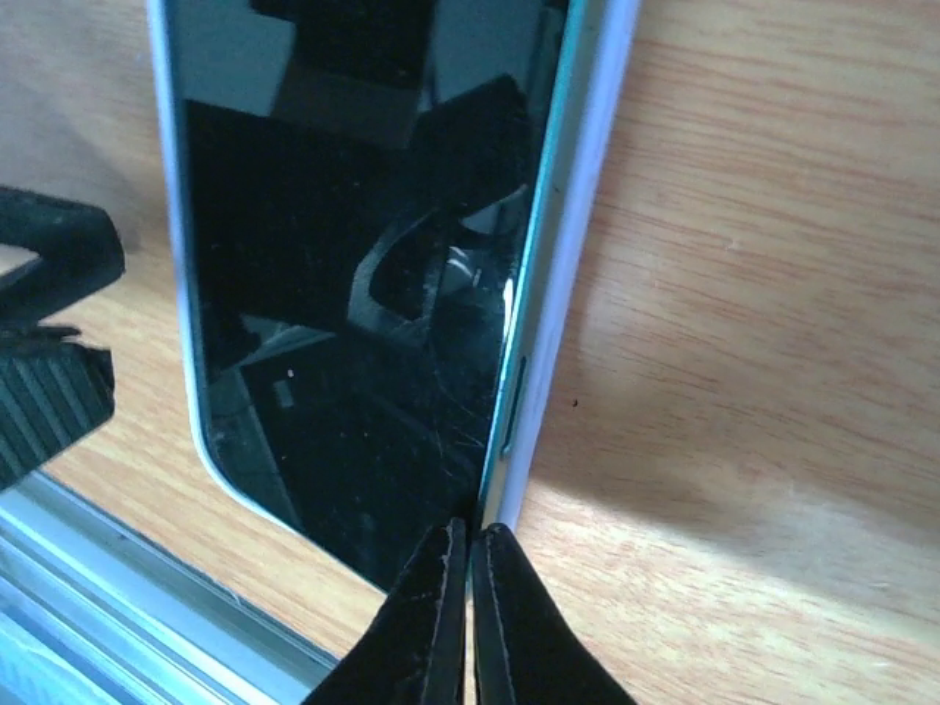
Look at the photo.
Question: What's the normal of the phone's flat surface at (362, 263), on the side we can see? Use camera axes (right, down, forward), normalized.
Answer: (-0.47, 0.34, -0.81)

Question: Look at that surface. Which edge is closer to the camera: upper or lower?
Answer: The upper edge.

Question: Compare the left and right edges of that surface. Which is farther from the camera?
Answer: The left edge.

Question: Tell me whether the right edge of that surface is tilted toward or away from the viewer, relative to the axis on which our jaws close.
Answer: Toward the viewer.

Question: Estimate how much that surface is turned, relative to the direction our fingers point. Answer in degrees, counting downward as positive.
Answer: -4

